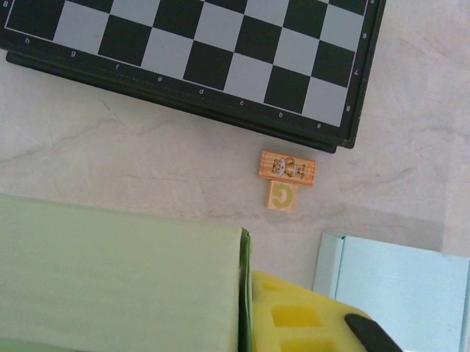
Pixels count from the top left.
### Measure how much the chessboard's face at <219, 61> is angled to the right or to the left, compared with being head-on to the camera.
To the right by 6°

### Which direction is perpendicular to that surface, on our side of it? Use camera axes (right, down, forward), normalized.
(0.14, -0.05, -0.99)

